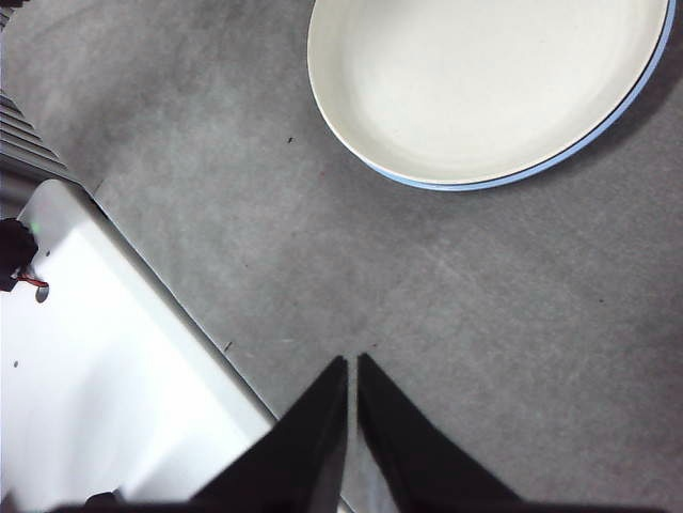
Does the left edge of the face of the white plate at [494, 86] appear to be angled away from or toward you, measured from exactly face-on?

away from me

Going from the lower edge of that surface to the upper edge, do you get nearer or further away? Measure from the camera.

further away

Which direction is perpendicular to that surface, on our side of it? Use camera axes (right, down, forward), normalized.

(-0.48, -0.22, -0.85)

